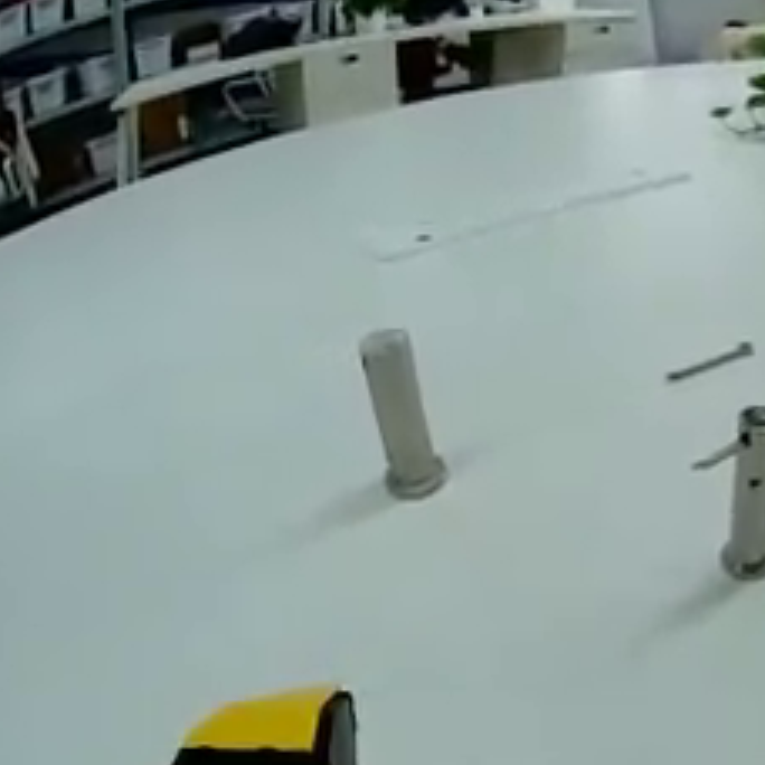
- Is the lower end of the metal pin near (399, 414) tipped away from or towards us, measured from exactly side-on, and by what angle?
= Away from us by 33°
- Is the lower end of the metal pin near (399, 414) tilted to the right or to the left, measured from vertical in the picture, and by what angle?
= To the right by 13°
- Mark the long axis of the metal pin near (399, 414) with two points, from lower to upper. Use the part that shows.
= (421, 498) and (381, 330)
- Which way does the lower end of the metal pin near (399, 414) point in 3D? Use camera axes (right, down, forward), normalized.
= (0.20, 0.84, 0.50)
